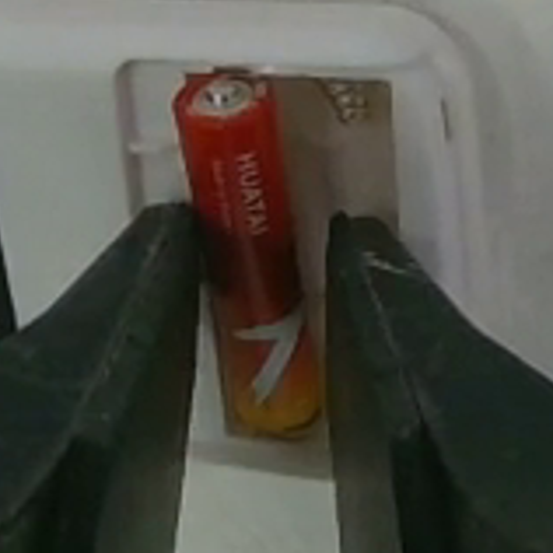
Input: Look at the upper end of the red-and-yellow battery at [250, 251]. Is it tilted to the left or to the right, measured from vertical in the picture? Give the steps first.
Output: Ends: upper [224, 70]; lower [276, 436]
Result: To the left
